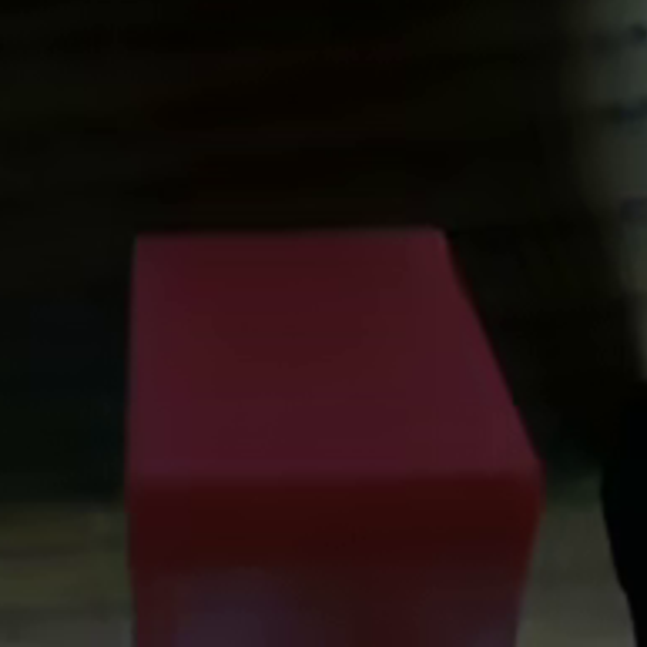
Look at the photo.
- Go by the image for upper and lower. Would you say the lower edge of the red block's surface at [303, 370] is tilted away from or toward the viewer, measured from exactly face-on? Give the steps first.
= Normal (right, down, forward): (0.03, -0.82, -0.57)
Result: Toward the viewer.
